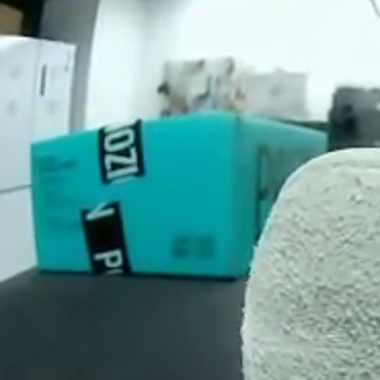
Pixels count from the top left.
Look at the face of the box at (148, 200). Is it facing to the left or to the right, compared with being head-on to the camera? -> Left.
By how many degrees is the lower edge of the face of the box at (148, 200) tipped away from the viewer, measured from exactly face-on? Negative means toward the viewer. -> 8
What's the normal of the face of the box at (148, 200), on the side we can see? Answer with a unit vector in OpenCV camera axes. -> (-0.47, 0.08, -0.88)
